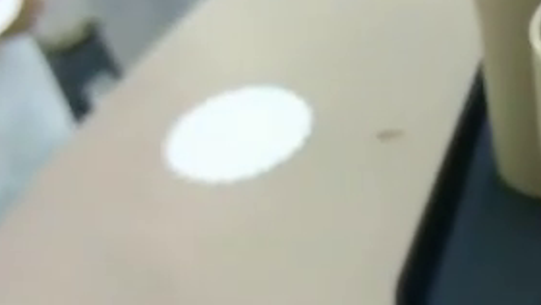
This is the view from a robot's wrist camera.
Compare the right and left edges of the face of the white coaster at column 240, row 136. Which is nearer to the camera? Right.
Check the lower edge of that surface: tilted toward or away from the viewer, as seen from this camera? Toward.
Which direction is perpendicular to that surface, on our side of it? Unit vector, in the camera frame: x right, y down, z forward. [-0.24, -0.77, -0.59]
